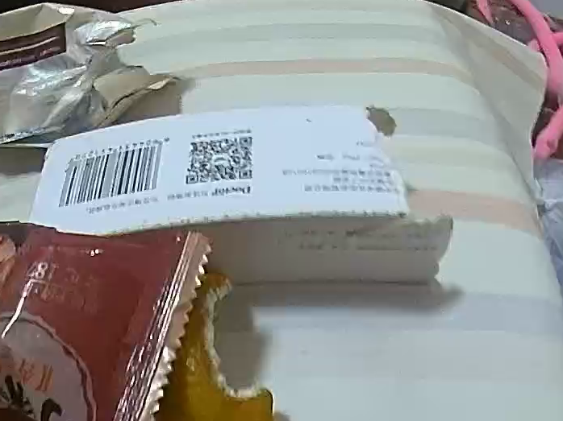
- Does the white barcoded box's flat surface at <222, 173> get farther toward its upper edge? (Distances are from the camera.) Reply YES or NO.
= YES
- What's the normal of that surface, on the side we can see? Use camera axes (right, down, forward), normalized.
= (-0.04, -0.64, -0.77)
